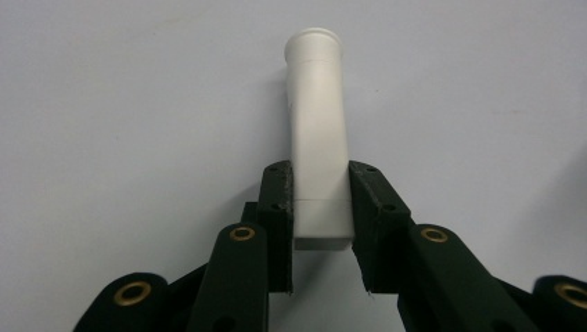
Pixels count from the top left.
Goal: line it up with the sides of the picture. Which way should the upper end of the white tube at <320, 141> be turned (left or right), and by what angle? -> Turn it 1 degree right.
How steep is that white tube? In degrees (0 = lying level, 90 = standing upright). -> 7 degrees.
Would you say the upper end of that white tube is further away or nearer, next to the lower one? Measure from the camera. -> Further away.
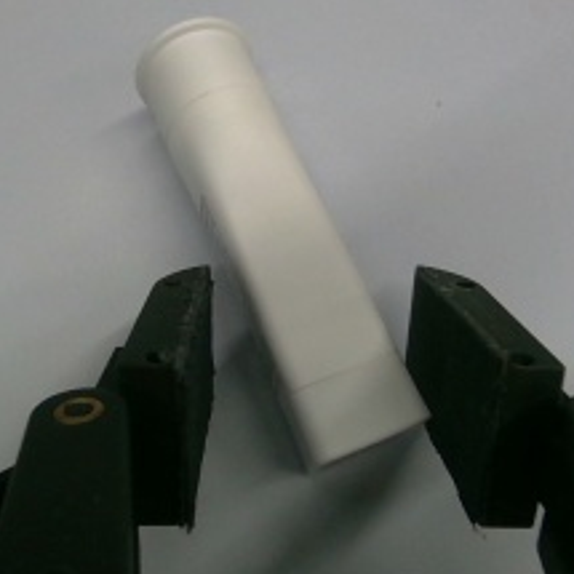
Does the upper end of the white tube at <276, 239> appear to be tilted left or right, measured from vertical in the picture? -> Left.
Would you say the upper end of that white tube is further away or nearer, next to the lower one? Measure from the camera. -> Further away.
